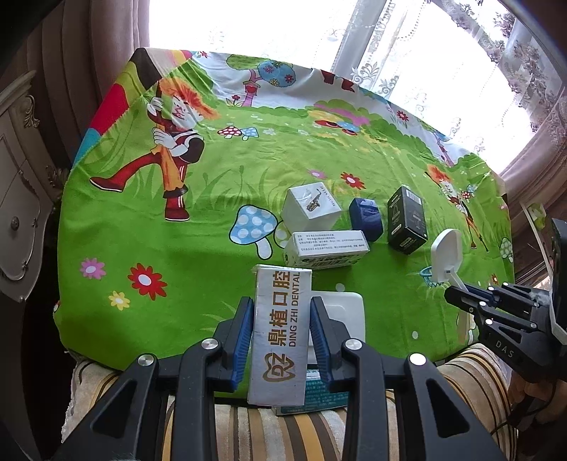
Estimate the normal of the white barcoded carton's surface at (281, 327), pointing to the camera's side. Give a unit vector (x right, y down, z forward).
[0.09, -0.41, -0.91]
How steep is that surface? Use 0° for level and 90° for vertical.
13°
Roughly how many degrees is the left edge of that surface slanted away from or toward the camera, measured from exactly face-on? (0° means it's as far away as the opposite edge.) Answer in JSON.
{"direction": "toward", "degrees": 5}
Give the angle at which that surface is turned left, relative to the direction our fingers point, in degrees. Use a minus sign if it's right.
-4
